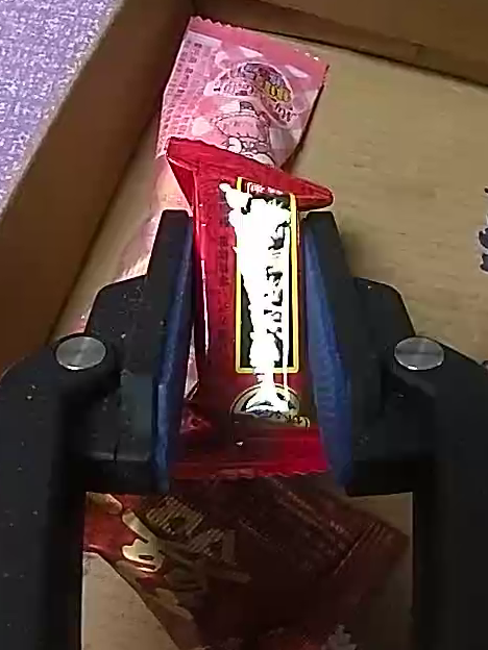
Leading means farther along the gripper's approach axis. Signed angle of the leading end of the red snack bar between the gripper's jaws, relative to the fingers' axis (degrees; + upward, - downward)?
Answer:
42
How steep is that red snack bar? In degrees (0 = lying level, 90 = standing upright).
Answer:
2 degrees
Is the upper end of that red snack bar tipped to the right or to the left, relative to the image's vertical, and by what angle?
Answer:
0 degrees
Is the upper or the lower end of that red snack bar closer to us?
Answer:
lower
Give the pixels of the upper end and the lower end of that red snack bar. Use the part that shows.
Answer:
(248,137) and (250,477)
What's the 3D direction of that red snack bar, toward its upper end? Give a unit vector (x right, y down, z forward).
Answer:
x=-0.01, y=-0.99, z=0.15
